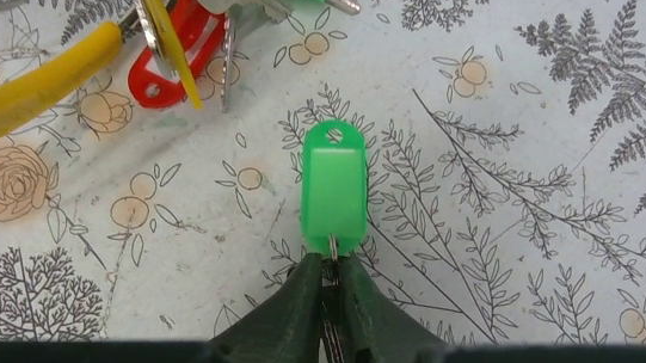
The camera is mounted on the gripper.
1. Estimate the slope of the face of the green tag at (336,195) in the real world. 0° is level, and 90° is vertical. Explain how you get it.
Normal (right, down, forward): [0.11, -0.21, -0.97]
Up: [0.04, -0.29, -0.95]
Result: 6 degrees
